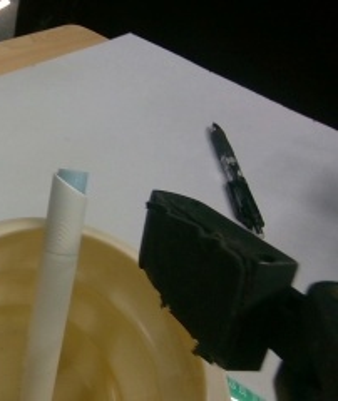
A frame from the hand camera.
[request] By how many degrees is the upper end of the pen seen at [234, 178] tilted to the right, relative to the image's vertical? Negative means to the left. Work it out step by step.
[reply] Ends: upper [213, 123]; lower [256, 235]
Result: -21
